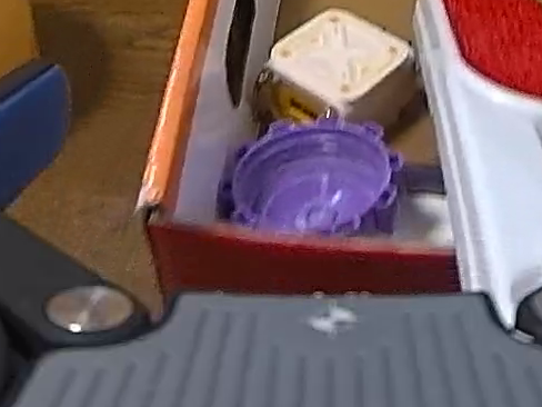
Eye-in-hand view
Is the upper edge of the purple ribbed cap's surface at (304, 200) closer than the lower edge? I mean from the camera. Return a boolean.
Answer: false
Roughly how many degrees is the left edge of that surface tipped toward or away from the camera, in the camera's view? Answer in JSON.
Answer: {"direction": "away", "degrees": 5}
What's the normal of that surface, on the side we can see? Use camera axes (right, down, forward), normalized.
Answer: [-0.11, -0.44, -0.89]
